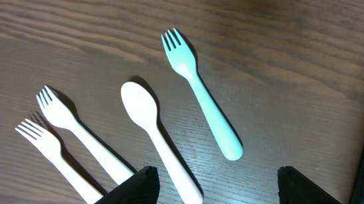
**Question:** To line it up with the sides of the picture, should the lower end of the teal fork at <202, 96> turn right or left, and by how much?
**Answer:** turn it 30 degrees left

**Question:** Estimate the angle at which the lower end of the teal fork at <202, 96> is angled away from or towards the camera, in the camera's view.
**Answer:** 1 degree away

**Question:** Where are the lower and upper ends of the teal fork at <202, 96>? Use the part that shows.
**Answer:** <238, 159> and <165, 31>

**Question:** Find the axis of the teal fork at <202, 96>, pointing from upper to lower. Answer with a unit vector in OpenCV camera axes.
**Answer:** x=0.49, y=0.87, z=-0.01

